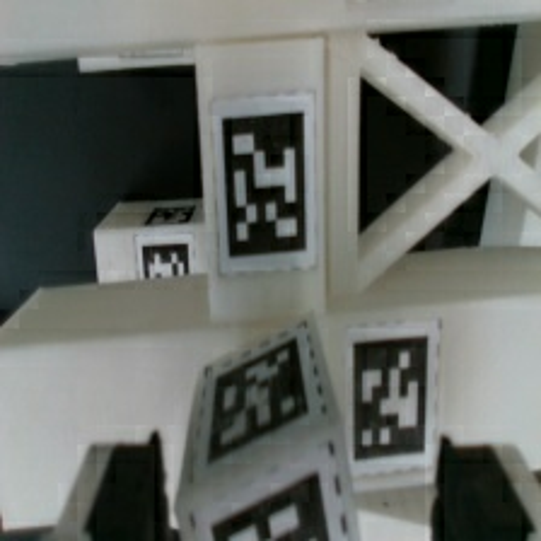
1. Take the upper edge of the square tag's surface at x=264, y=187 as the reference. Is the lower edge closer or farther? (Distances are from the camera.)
farther
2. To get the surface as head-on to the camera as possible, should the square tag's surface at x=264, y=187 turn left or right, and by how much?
turn it left by 1°
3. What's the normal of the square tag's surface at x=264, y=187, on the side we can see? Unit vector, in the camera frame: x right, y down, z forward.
x=0.03, y=0.28, z=-0.96
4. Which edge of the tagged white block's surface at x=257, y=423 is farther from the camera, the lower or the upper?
upper
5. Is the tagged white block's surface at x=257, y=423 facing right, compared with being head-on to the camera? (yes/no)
no
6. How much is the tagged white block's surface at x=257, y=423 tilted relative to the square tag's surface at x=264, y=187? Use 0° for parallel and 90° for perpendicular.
88°
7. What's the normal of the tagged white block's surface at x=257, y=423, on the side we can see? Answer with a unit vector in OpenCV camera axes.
x=-0.27, y=-0.91, z=-0.31
